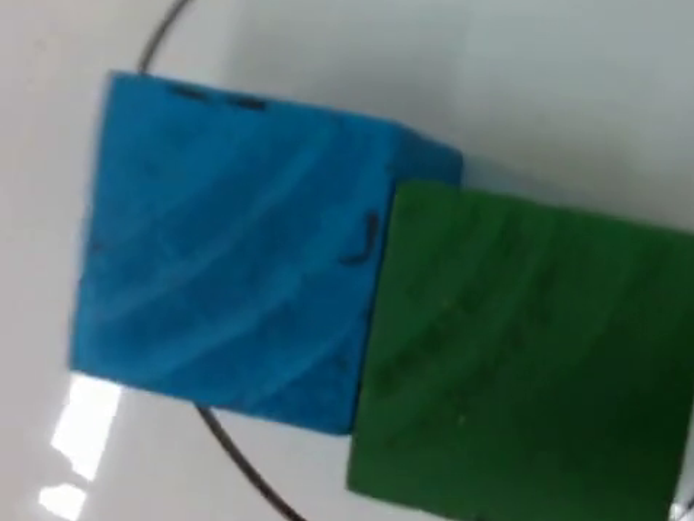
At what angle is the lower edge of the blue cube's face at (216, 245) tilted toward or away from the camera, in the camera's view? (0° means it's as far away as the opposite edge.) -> 0 degrees
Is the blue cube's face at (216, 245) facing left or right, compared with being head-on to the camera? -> left
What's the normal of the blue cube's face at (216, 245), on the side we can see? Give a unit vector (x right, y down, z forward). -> [-0.31, 0.02, -0.95]
